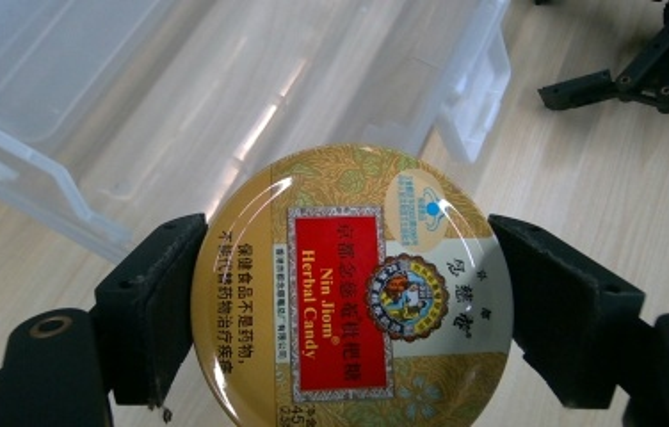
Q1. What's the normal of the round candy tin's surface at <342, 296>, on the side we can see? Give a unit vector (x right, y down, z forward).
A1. x=0.08, y=-0.16, z=-0.98

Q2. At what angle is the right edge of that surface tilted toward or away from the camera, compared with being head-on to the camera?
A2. 6 degrees away.

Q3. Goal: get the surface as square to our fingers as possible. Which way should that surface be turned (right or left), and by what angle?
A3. Turn it 2 degrees left.

